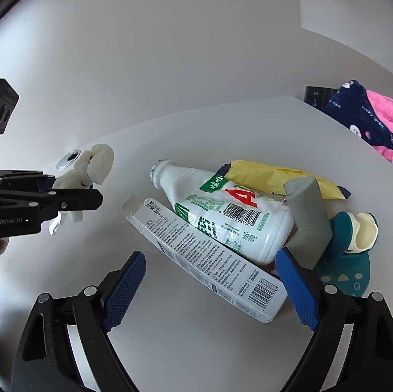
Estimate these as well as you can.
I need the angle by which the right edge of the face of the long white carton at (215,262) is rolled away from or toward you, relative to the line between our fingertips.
Toward by 5 deg
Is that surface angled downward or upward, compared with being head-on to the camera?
Up
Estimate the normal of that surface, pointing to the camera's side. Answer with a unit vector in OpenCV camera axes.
(-0.14, -0.66, -0.74)
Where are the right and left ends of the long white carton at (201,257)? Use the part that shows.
(280,308) and (127,198)
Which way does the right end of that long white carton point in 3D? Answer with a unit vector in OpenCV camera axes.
(0.74, 0.42, -0.52)
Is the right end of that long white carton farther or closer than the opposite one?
Closer
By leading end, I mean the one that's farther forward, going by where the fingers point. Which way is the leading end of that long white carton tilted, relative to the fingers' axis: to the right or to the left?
Left
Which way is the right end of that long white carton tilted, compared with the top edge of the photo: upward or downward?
Down
